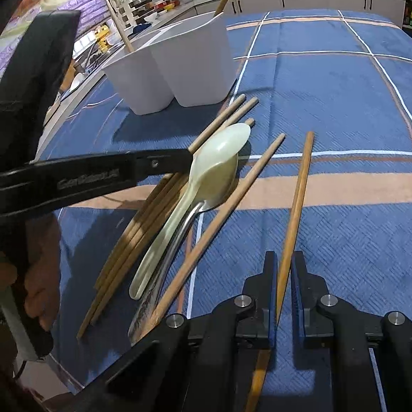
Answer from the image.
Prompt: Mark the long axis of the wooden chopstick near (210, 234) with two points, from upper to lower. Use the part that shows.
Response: (284, 134) and (144, 337)

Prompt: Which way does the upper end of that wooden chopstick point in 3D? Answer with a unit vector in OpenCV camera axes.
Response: x=0.60, y=-0.79, z=0.16

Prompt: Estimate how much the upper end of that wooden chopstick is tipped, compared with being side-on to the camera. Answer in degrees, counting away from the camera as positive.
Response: 5

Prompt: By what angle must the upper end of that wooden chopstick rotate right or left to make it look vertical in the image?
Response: turn it left by 34 degrees

